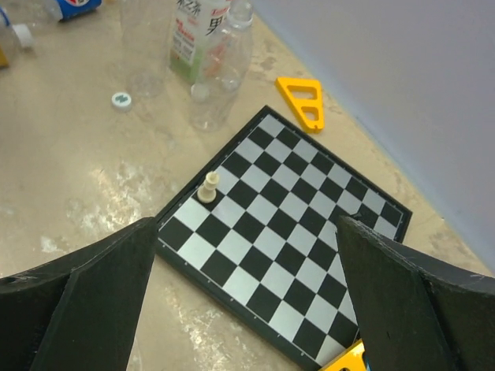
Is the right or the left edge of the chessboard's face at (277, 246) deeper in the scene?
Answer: The right edge
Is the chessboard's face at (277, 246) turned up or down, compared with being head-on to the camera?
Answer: Up
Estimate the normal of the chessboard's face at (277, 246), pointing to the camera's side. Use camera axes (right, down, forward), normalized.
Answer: (0.28, -0.46, -0.84)
